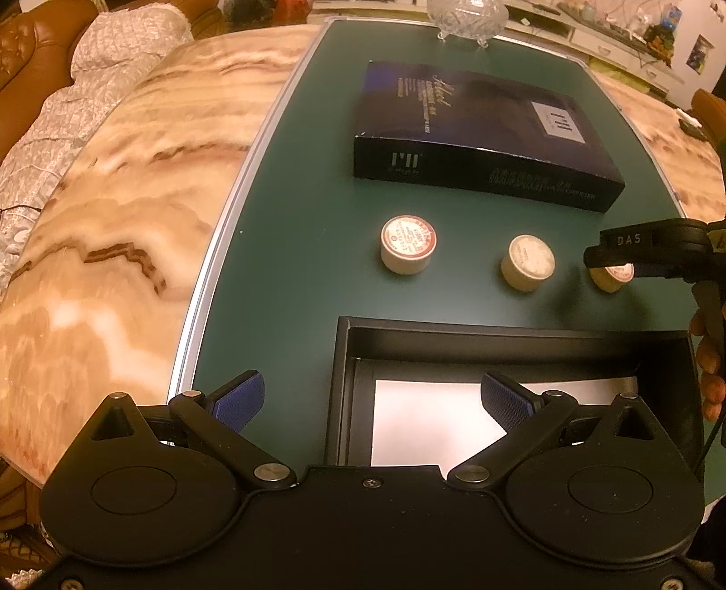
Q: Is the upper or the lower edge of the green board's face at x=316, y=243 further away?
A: the upper edge
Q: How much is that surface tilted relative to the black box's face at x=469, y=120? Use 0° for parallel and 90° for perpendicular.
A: 0 deg
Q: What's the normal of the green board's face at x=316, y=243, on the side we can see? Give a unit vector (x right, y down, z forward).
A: [0.01, -0.44, -0.90]
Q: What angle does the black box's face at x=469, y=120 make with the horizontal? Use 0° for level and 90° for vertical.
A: 1 deg
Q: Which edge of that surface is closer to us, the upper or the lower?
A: the lower edge
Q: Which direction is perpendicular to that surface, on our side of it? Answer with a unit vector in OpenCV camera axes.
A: [0.01, -0.44, -0.90]
